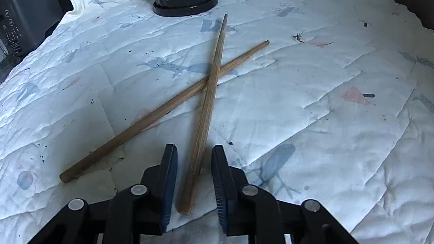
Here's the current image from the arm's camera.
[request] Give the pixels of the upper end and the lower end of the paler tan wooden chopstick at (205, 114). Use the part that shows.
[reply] (225, 14) and (183, 214)
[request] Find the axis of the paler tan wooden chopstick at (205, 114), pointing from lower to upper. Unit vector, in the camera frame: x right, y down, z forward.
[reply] [0.13, -0.78, 0.61]
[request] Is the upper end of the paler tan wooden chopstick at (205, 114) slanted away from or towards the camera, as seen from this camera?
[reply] away from the camera
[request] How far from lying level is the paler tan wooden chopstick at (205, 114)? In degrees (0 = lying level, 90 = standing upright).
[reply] 0°
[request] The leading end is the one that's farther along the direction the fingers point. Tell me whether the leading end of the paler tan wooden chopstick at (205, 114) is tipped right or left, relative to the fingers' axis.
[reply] right
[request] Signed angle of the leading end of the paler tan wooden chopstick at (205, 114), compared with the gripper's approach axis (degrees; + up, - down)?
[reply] 31
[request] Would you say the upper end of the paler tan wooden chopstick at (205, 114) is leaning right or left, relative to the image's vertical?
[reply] right
